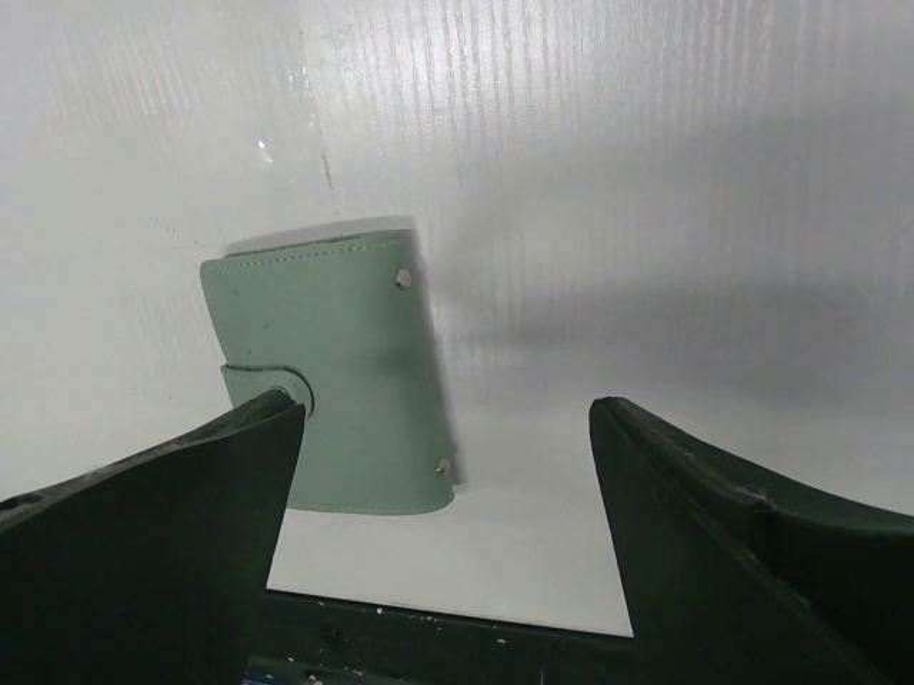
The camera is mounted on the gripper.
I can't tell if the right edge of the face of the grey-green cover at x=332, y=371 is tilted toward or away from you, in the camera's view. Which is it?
Toward me
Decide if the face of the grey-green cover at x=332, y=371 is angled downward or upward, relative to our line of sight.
Downward
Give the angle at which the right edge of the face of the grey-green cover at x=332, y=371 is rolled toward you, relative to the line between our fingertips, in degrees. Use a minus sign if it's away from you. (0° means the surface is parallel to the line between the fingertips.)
13
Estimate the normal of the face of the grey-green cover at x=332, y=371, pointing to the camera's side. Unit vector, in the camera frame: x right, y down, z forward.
(-0.23, 0.34, -0.91)
